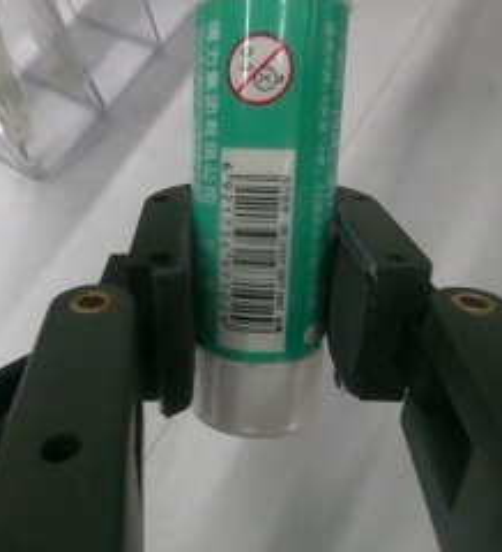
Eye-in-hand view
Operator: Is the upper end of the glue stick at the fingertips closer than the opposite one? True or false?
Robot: true
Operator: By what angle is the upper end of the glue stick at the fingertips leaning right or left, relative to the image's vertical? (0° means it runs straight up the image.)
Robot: right by 3°
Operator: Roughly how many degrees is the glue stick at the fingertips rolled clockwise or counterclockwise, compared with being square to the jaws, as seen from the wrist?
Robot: clockwise by 2°
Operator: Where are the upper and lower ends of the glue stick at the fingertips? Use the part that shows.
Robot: (276, 0) and (251, 436)
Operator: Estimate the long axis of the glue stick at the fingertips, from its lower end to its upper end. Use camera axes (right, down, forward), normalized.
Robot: [0.05, -0.97, -0.23]
